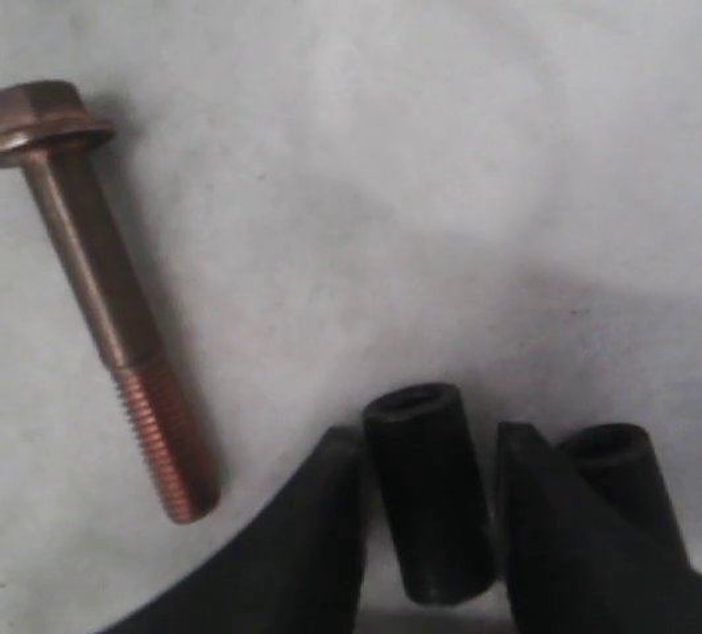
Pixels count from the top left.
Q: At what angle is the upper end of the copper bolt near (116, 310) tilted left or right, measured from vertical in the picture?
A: 23° left
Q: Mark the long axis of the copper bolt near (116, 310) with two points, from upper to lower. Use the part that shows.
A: (20, 84) and (203, 515)
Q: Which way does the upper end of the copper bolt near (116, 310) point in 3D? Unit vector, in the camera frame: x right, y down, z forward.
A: [-0.32, -0.92, -0.20]
